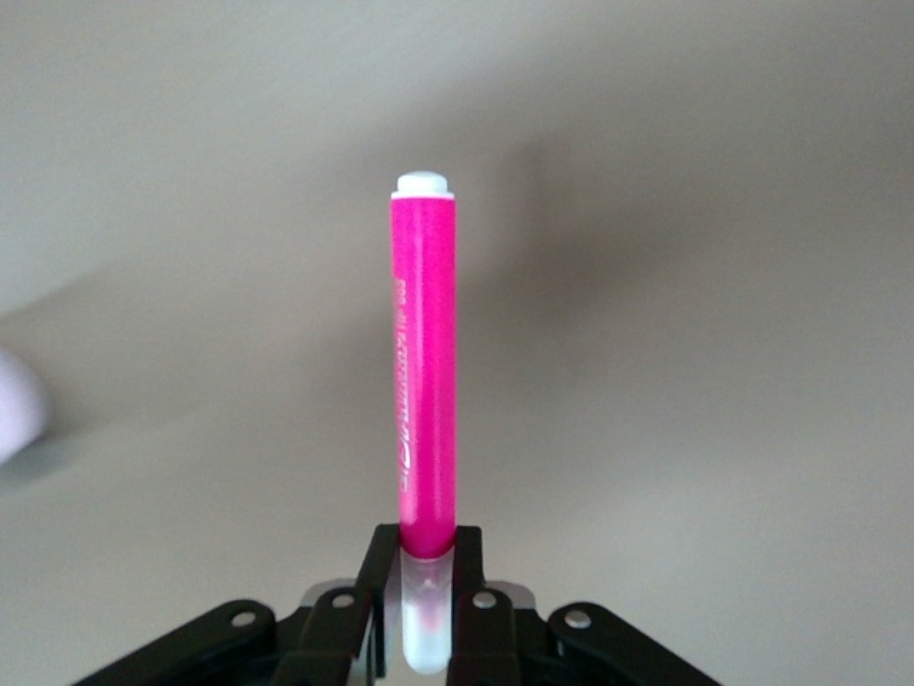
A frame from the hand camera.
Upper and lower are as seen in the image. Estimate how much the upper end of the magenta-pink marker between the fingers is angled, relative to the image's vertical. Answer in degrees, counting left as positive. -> 1
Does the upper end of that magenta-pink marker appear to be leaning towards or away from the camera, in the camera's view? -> Towards.
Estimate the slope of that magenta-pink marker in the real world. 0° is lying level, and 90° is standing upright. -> 19 degrees.
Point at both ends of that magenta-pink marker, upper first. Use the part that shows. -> (421, 172) and (427, 558)
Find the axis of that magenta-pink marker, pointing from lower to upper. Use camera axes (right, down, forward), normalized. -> (0.00, -0.98, -0.17)
